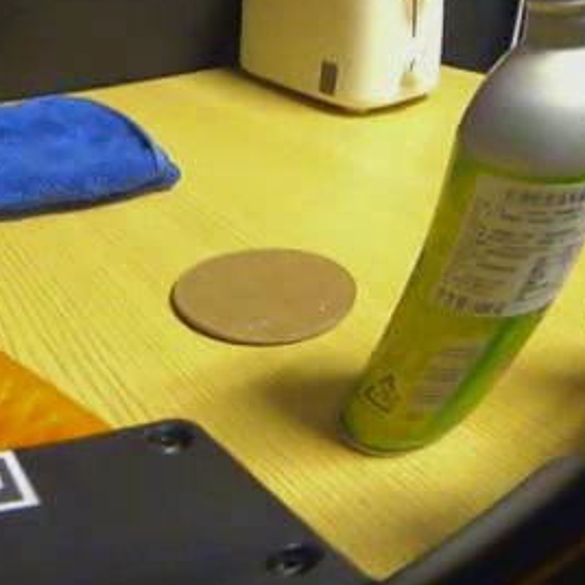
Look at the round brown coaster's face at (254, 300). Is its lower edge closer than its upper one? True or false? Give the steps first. Normal (right, down, forward): [0.16, -0.83, -0.54]
Result: True.
